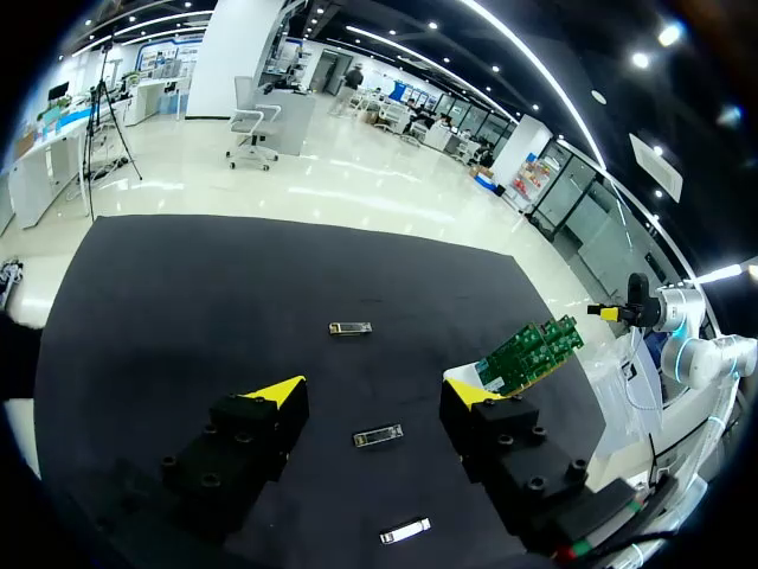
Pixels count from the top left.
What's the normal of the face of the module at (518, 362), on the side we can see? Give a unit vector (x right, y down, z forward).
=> [-0.86, -0.03, -0.51]
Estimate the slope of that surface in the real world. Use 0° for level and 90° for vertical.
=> 90°
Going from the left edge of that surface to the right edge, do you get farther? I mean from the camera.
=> nope
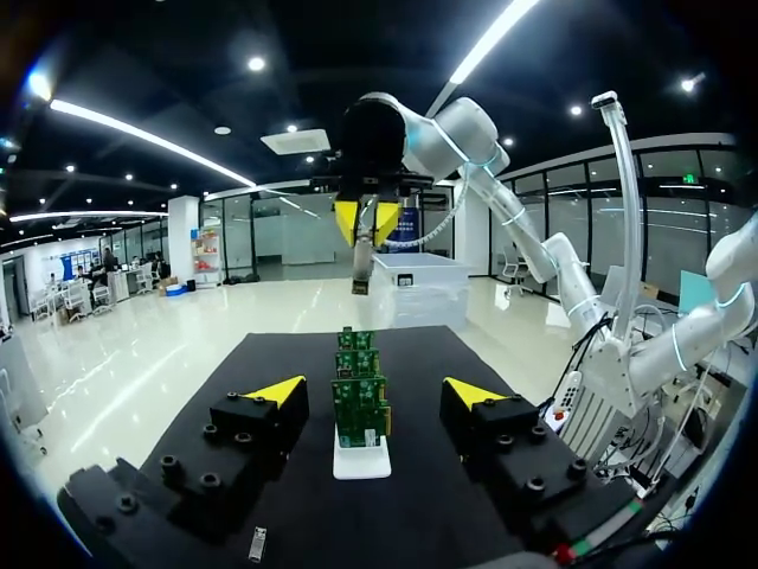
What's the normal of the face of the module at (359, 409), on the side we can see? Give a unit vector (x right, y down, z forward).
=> [0.13, 0.17, -0.98]
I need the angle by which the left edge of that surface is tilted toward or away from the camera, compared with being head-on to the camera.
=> 4° toward
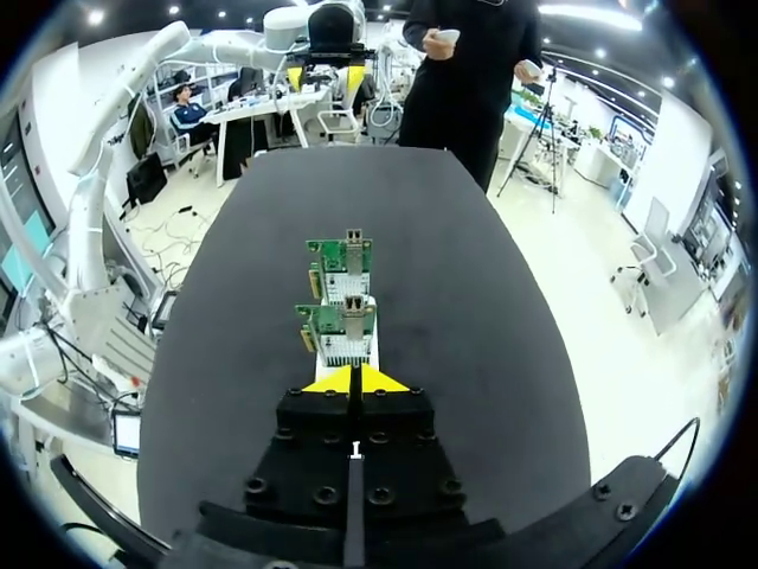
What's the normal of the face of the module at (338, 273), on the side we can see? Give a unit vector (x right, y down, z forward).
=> [0.04, 0.78, -0.62]
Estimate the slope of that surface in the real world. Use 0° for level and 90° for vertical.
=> 89°
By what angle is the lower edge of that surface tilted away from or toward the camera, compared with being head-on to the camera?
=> 49° away
